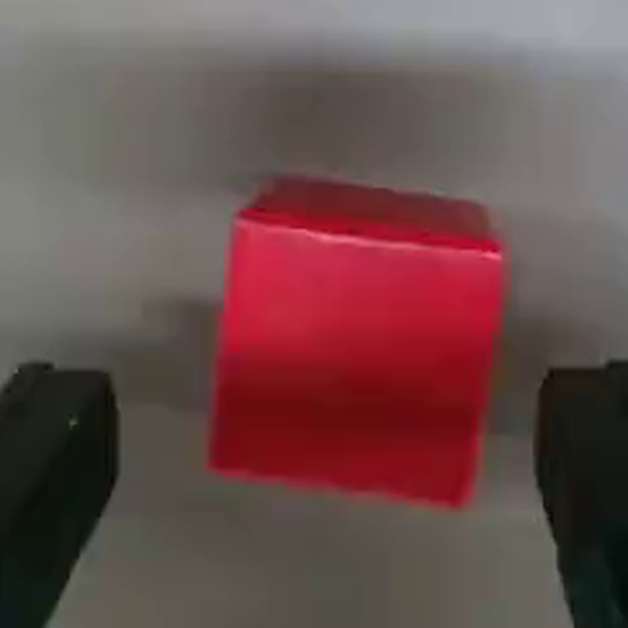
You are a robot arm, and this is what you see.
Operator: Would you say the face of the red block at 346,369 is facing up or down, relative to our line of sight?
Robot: Down.
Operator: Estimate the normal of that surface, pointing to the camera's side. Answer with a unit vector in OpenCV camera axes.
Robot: x=-0.12, y=0.26, z=-0.96
